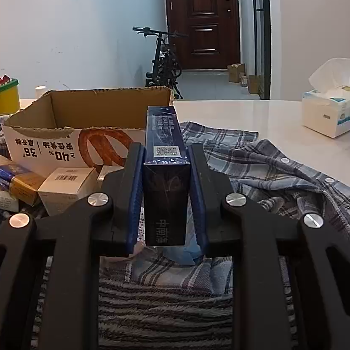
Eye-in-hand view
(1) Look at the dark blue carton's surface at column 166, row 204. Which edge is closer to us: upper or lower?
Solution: Upper.
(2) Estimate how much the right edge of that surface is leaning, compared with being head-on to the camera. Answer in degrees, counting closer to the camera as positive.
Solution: -4
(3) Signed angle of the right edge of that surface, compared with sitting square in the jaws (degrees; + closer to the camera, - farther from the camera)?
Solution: -2
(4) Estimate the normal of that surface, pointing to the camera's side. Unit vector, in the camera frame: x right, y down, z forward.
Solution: [0.08, 0.49, -0.87]
